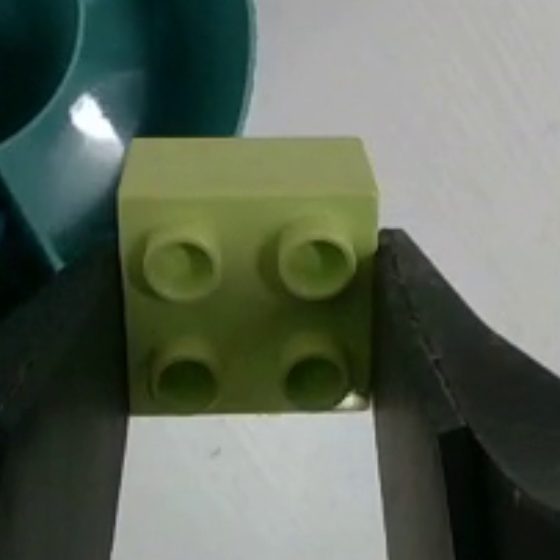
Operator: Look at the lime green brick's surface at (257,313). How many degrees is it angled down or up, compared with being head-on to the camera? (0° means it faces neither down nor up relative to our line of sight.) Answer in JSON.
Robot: {"direction": "down", "degrees": 26}
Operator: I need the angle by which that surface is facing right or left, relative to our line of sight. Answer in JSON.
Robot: {"direction": "none", "degrees": 0}
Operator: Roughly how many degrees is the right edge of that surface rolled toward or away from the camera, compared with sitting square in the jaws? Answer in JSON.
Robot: {"direction": "away", "degrees": 2}
